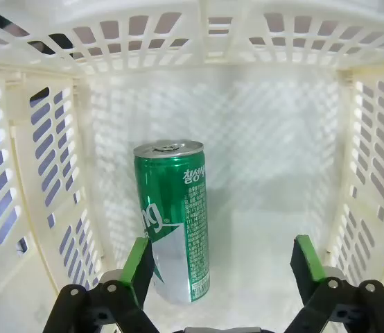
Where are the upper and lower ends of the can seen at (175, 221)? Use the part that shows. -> (168, 139) and (185, 302)
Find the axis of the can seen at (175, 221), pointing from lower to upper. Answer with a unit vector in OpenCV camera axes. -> [-0.06, -0.96, -0.27]
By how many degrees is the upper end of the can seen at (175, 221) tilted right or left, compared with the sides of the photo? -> 6° left
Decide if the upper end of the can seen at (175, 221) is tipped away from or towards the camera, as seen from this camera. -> towards
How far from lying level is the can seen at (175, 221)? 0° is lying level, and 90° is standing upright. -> 0°
